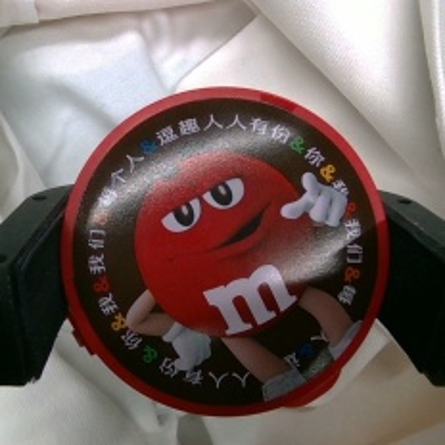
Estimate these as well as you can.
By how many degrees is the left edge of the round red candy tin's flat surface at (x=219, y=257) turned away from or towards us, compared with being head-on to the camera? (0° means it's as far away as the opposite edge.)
4 degrees towards.
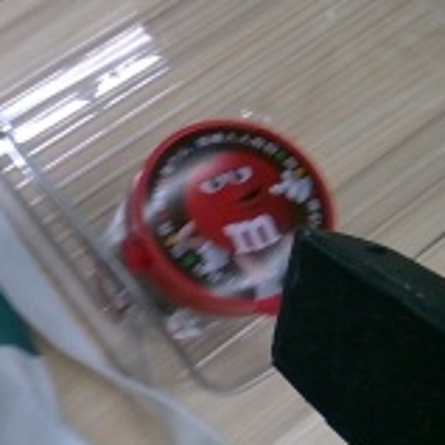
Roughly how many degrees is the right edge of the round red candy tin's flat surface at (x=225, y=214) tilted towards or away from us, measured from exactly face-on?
18 degrees away.
